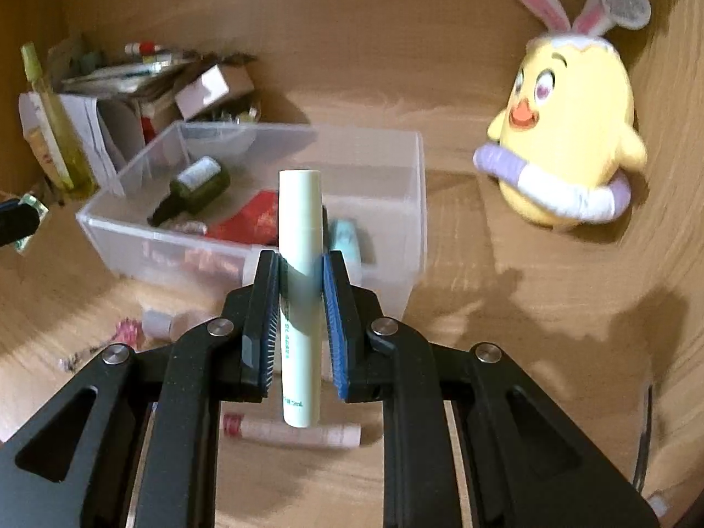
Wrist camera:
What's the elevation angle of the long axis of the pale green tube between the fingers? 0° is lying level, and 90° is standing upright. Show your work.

Ends: upper (301, 170); lower (301, 427)
Axis, lower to upper (right, down, forward): [0.00, -0.99, -0.13]
Up: [0.00, -0.64, -0.76]
Result: 48°

